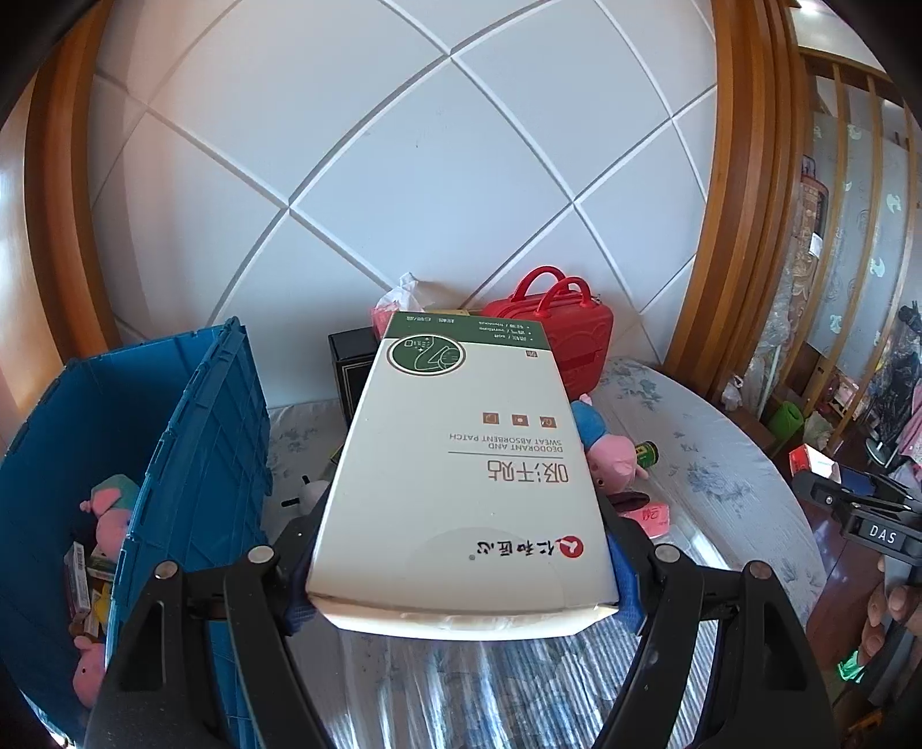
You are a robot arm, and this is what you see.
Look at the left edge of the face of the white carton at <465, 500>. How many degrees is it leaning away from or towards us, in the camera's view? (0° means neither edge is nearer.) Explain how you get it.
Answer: Normal (right, down, forward): [0.04, -0.80, -0.60]
Result: towards by 3°
